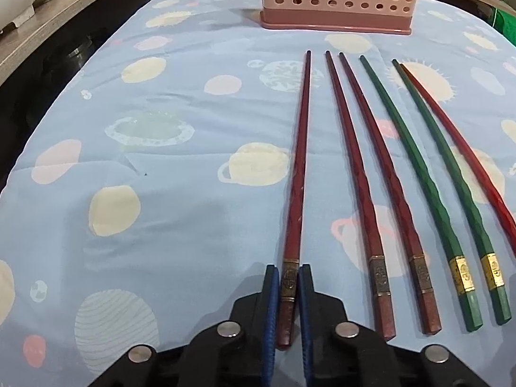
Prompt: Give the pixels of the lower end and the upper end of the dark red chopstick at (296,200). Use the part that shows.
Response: (282,348) and (308,51)

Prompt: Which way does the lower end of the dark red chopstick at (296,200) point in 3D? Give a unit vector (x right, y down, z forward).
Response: x=-0.15, y=0.81, z=-0.57

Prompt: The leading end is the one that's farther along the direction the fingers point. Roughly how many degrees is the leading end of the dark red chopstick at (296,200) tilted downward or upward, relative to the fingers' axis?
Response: 40 deg upward.

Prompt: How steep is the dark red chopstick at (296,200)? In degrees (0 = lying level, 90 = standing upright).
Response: 0 deg.

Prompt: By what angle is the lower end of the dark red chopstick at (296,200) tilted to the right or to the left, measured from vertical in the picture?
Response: 5 deg to the left.

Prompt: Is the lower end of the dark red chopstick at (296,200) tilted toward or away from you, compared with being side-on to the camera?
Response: Toward me.

